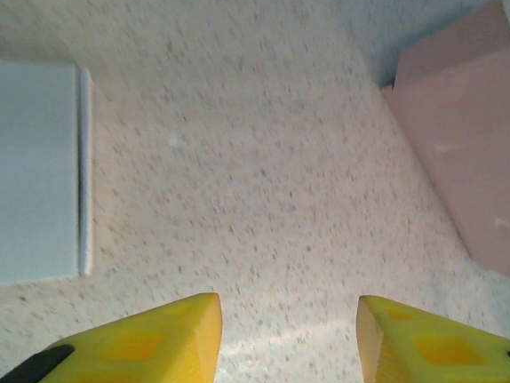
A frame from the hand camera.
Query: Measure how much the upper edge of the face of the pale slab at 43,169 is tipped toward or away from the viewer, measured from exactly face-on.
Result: 4 deg away from the viewer
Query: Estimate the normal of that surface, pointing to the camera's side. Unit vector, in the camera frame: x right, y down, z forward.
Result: x=0.27, y=0.00, z=-0.96
